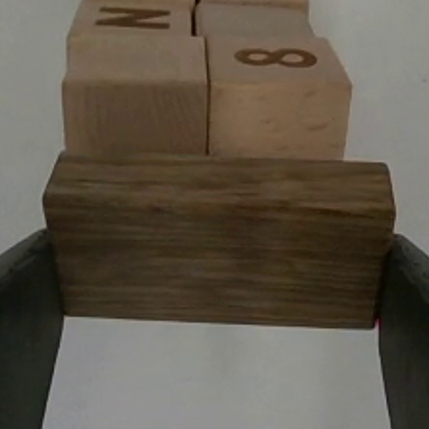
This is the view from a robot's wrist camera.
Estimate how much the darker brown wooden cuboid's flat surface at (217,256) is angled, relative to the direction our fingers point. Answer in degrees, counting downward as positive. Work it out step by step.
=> Normal (right, down, forward): [-0.04, 0.59, -0.81]
Fingers: [0.03, -0.82, 0.57]
Result: -19
